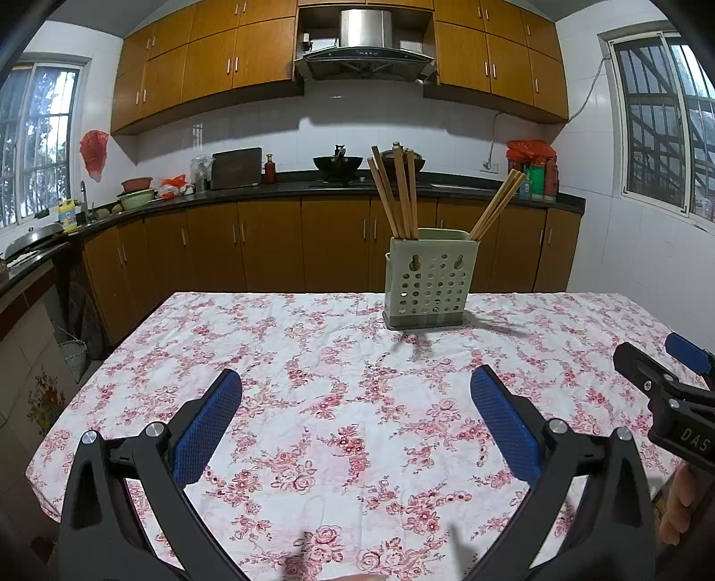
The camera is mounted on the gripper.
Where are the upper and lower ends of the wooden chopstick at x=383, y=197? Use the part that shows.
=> x=370, y=157 and x=396, y=237
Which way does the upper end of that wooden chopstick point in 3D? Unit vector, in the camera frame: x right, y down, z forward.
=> (-0.33, -0.64, -0.70)
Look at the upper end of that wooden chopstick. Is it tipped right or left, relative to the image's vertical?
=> Left
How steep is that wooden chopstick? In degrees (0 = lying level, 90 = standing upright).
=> 60°
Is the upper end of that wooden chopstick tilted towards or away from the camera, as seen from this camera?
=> Towards
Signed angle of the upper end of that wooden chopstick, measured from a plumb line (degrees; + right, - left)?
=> -20
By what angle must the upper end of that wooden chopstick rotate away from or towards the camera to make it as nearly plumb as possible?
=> Turn it 25° away from the camera
